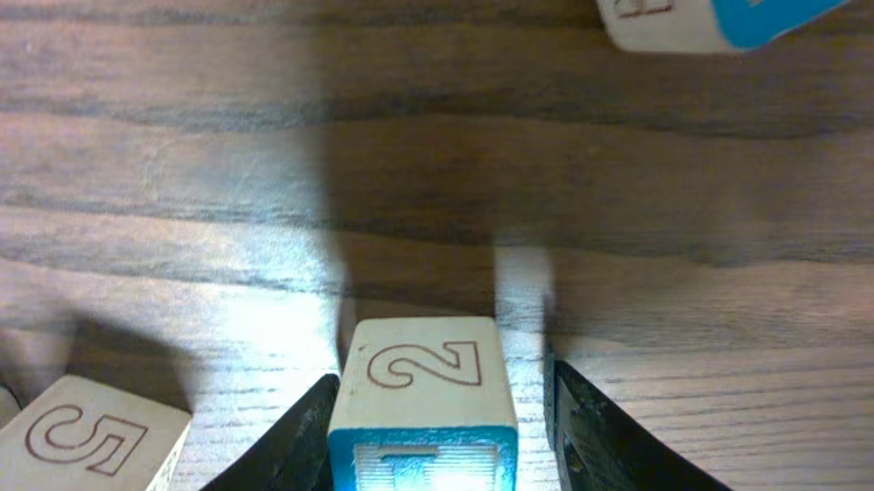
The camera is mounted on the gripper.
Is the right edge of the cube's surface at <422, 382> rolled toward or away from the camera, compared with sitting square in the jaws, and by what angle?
Toward by 1°
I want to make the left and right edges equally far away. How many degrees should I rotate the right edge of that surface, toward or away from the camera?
Turn it away from the camera by 2°
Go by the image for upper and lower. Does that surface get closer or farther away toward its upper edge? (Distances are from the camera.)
Farther away
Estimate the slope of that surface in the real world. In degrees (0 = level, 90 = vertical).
87°
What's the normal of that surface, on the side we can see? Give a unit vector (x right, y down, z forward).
x=-0.01, y=-0.90, z=-0.44
